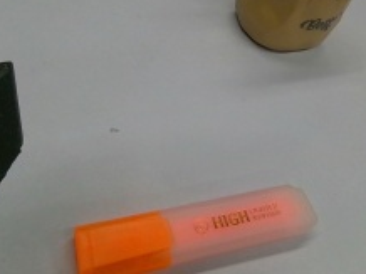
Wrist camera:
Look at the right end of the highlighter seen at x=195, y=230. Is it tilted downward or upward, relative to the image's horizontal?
up
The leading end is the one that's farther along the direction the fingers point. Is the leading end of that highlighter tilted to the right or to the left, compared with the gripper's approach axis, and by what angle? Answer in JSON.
{"direction": "right", "degrees": 71}
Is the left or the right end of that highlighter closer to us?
left
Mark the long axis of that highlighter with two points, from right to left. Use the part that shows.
x=313, y=208 and x=75, y=252
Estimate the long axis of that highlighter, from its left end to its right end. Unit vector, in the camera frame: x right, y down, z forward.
x=0.93, y=-0.09, z=0.34
